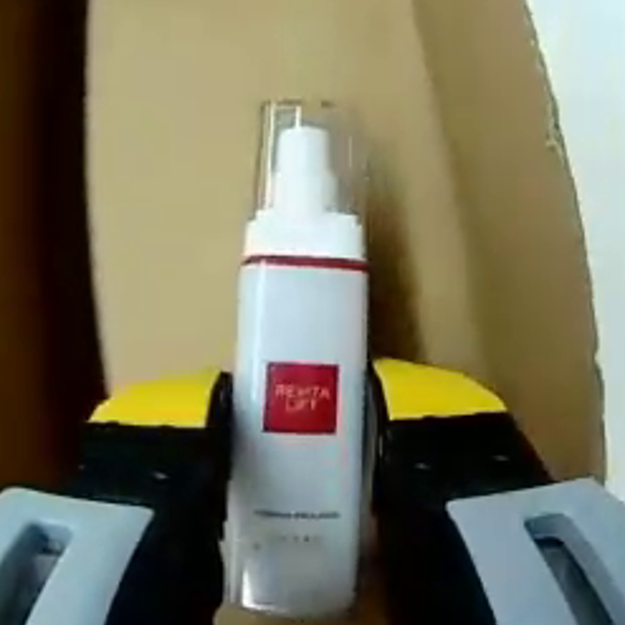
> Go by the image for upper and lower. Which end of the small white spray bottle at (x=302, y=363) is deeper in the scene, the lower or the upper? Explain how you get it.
Ends: upper (x=311, y=103); lower (x=290, y=615)
Axis, lower to upper (right, down, forward): x=0.03, y=-0.97, z=0.22
Result: the upper end
